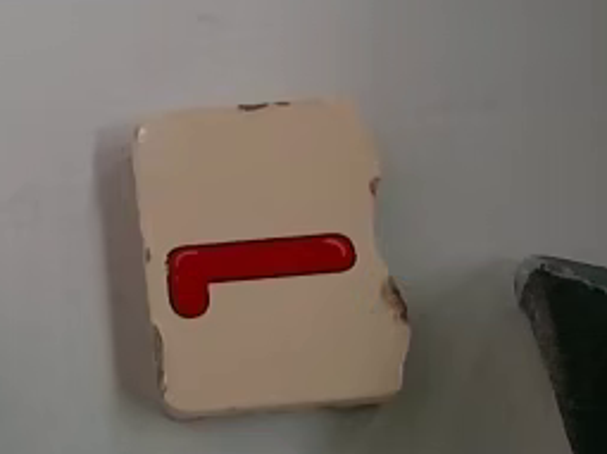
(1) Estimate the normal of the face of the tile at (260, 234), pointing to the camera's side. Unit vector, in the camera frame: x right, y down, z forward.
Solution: (0.14, -0.33, -0.93)
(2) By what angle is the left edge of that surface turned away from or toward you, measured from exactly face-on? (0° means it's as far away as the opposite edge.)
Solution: Toward by 6°.
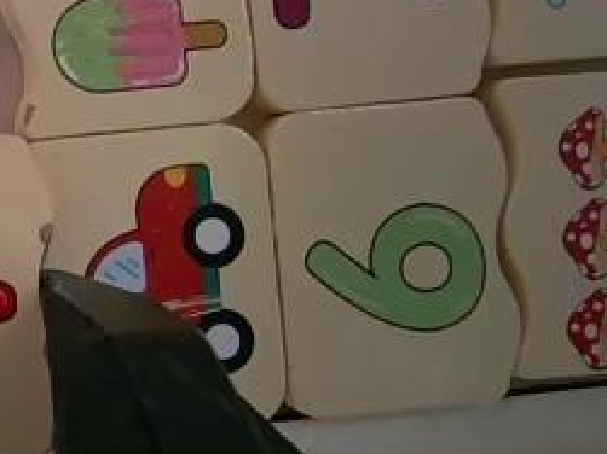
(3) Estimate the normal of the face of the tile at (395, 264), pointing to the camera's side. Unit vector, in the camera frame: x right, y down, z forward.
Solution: (0.46, 0.03, -0.89)
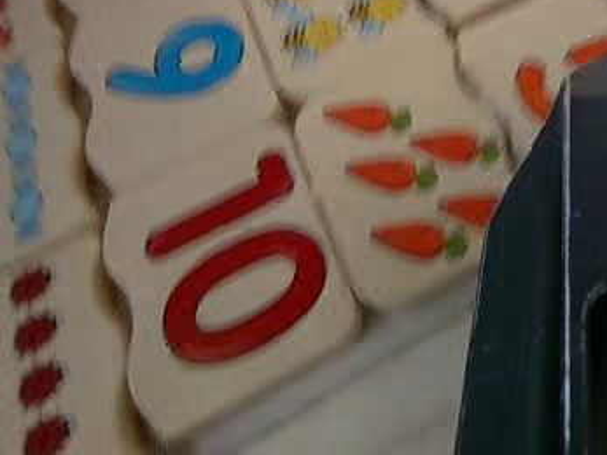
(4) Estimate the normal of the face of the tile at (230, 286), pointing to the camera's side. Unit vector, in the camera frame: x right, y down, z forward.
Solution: (-0.33, -0.31, -0.89)
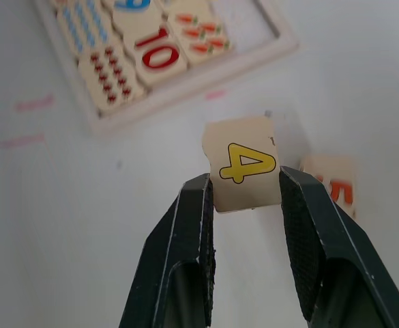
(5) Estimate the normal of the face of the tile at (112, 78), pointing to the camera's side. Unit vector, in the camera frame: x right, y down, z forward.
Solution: (-0.08, -0.17, -0.98)
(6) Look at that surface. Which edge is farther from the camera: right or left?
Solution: Left.
